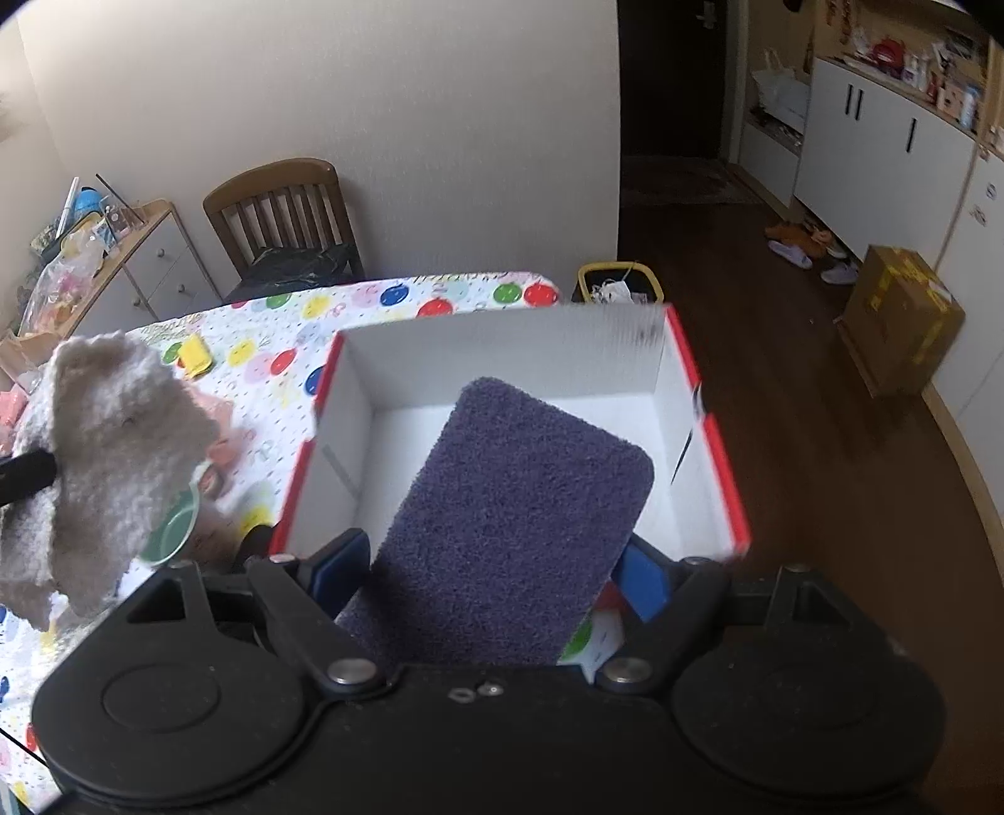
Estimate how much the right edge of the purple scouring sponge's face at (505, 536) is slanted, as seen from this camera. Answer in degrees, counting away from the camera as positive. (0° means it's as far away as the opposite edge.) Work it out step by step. Normal (right, down, forward): [-0.04, -0.23, -0.97]
Result: -2
